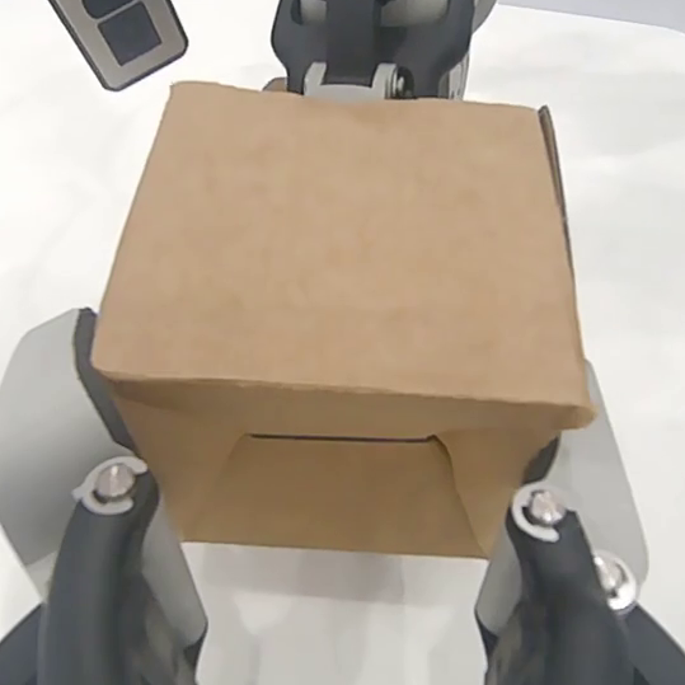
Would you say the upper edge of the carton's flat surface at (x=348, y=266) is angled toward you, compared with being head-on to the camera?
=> no
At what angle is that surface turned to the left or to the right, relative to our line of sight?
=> right by 3 degrees
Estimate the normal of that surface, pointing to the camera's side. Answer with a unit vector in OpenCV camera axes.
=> (0.04, -0.59, -0.81)
